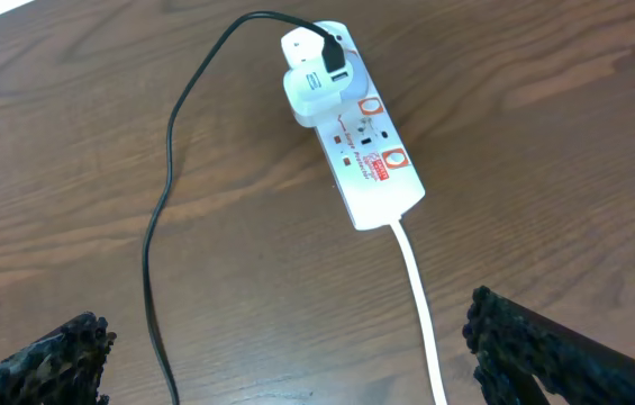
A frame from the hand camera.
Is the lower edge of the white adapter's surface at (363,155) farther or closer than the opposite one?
Closer
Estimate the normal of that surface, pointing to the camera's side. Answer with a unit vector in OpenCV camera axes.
(-0.03, -0.22, -0.97)
